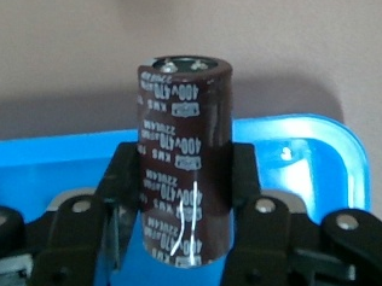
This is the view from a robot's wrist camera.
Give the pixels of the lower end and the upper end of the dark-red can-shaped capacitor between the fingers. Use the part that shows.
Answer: (183, 267) and (182, 56)
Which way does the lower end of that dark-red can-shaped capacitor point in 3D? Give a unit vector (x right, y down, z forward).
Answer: x=0.01, y=0.92, z=0.40
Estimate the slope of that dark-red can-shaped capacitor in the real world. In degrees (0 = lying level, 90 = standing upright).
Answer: 4 degrees
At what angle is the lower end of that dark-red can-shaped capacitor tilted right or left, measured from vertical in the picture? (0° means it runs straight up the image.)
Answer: 0 degrees
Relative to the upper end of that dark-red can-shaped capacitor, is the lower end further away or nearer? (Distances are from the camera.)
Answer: further away
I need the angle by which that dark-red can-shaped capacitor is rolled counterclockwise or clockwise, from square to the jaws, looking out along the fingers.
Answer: 1 degree clockwise
